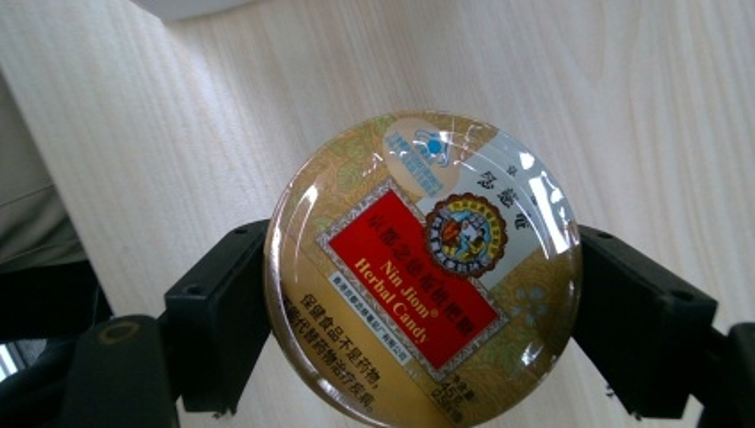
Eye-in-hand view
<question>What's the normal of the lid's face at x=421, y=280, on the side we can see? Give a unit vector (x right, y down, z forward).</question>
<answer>[0.01, 0.03, -1.00]</answer>
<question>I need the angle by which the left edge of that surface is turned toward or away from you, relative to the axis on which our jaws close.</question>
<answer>0°</answer>
